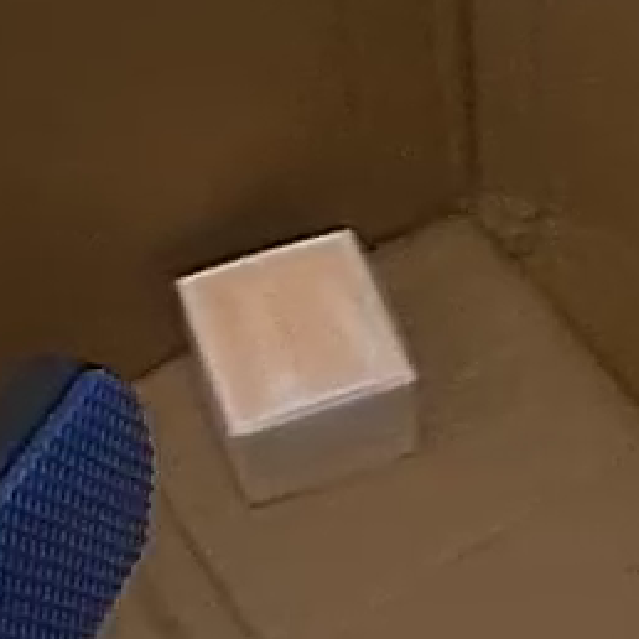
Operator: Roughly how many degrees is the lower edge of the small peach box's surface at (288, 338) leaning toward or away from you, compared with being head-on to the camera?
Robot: Toward by 29 deg.
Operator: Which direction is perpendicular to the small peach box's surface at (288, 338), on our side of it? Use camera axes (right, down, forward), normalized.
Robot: [-0.07, -0.49, -0.87]
